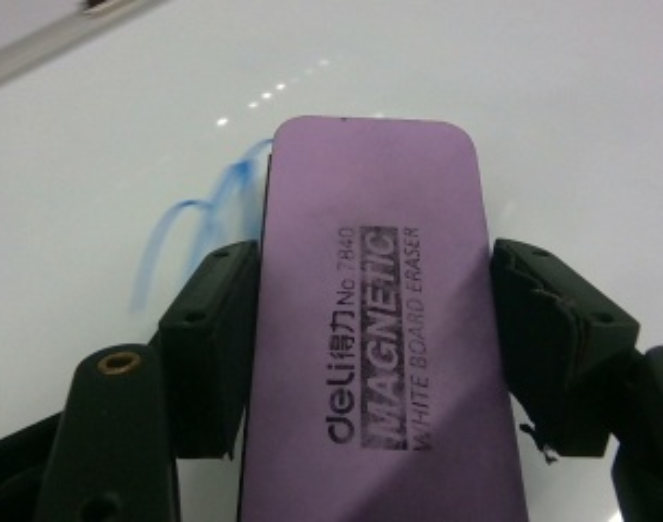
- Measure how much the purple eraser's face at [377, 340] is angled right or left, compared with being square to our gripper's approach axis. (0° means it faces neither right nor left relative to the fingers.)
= Right by 3°.
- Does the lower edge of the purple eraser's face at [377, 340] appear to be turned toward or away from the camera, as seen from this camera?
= Toward the camera.
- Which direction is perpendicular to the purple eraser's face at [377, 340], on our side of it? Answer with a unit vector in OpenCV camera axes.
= (0.04, -0.43, -0.90)
